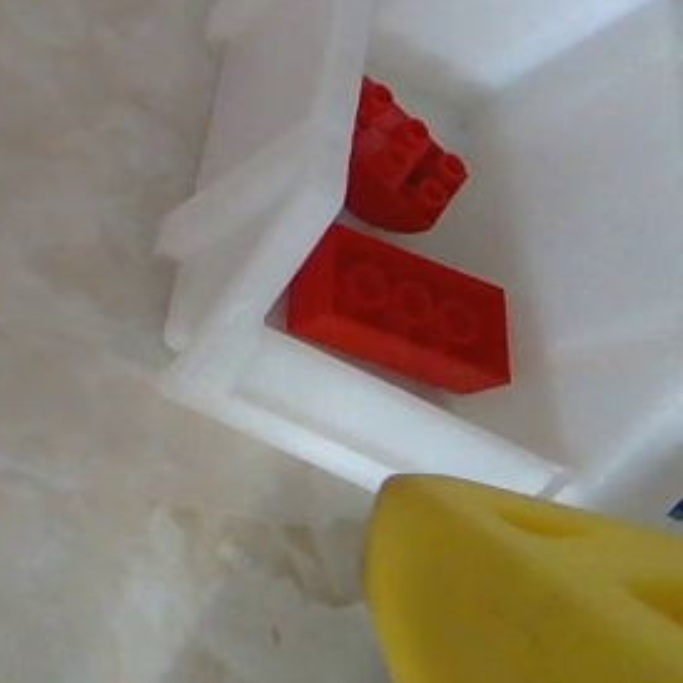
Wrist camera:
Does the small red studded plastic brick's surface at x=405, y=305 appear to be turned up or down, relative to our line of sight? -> up
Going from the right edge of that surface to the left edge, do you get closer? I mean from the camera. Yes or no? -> yes
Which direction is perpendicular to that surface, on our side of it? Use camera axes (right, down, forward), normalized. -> [0.64, -0.19, -0.75]
